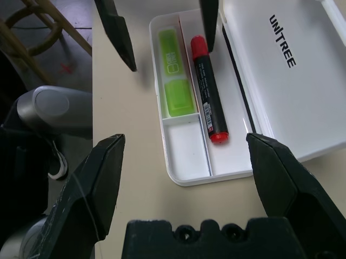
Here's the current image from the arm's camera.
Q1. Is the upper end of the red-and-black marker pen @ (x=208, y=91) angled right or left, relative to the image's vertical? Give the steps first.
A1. Ends: upper (x=196, y=36); lower (x=220, y=143)
Result: Left.

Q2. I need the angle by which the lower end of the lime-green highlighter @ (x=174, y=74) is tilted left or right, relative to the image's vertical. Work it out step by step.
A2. Ends: lower (x=182, y=115); upper (x=166, y=29)
Result: Right by 11 degrees.

